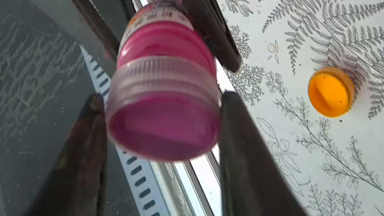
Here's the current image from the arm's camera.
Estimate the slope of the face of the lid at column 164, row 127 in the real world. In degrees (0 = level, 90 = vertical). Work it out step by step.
Normal (right, down, forward): [0.05, 0.74, -0.67]
Up: [-0.48, 0.29, -0.83]
Result: 42°
